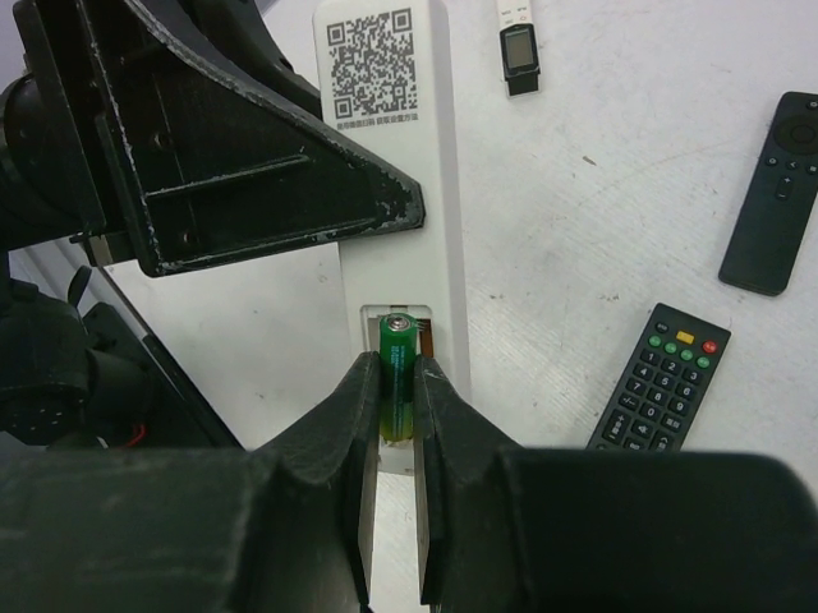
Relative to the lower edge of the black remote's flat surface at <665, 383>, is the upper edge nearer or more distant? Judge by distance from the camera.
More distant
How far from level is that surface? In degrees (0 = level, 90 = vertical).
5 degrees
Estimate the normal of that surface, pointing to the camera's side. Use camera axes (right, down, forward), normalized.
x=-0.23, y=-0.40, z=-0.89
